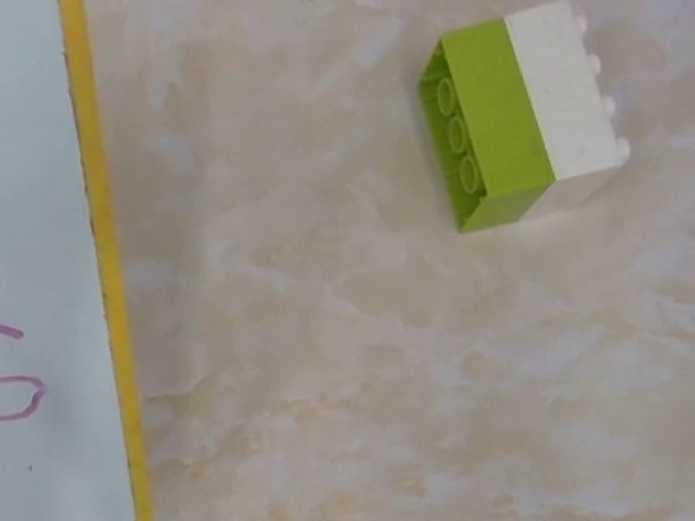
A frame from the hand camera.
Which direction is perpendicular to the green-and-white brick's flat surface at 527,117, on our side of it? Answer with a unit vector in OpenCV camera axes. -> [0.16, -0.36, -0.92]
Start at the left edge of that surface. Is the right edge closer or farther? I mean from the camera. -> Farther
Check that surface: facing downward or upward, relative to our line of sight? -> Up
